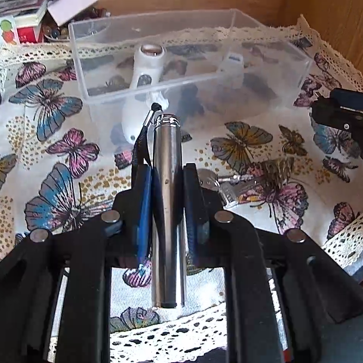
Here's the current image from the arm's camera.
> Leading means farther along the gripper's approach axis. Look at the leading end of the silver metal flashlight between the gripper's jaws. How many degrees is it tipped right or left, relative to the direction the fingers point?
1° left
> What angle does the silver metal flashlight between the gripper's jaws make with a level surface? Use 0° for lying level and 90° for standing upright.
6°
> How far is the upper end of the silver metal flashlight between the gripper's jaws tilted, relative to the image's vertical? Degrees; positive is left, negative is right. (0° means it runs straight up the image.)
1
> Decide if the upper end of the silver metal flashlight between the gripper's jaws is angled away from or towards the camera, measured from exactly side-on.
away from the camera
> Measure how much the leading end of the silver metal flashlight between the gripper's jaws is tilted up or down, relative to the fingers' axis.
34° up
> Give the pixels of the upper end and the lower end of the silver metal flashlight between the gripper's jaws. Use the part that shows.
(166,113) and (170,308)
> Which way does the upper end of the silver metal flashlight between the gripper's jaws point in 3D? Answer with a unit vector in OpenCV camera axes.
(-0.05, -0.92, 0.40)
